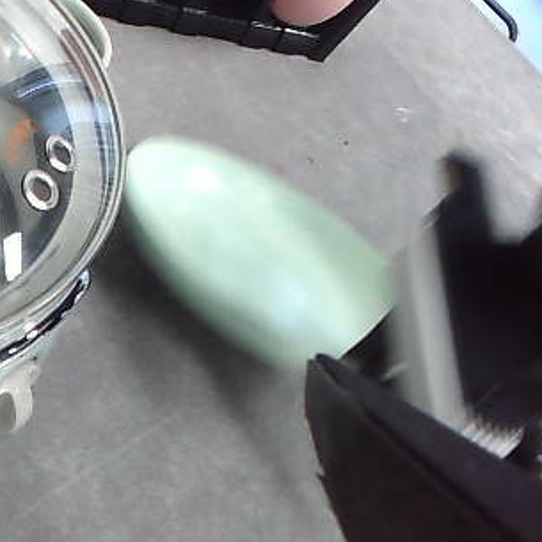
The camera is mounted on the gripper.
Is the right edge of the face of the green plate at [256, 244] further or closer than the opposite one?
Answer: Further
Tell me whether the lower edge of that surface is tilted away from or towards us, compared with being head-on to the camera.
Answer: Towards us
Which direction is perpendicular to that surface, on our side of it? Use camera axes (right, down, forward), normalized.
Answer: x=0.57, y=-0.50, z=-0.65
